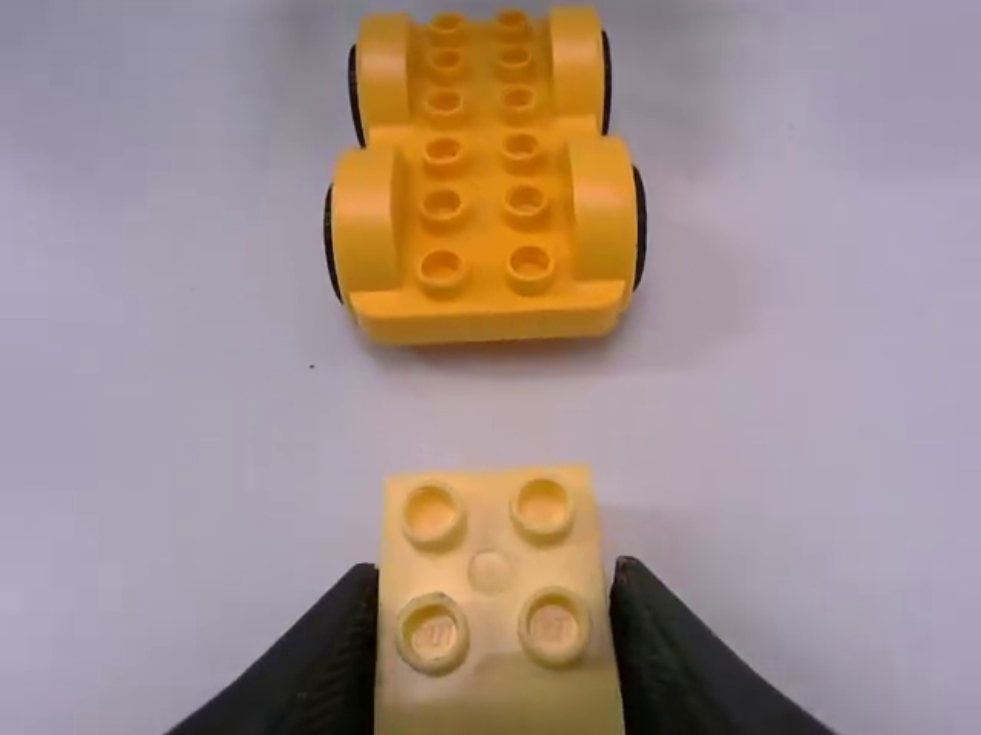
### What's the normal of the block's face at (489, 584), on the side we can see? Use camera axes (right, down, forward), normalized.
x=-0.01, y=-0.54, z=-0.84

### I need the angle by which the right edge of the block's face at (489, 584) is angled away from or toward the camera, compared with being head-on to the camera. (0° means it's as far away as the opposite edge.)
1° toward

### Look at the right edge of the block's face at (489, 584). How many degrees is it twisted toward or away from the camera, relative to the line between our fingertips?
0°

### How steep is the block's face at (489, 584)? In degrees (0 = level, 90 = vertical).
2°

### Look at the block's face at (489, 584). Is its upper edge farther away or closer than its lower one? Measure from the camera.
Farther away

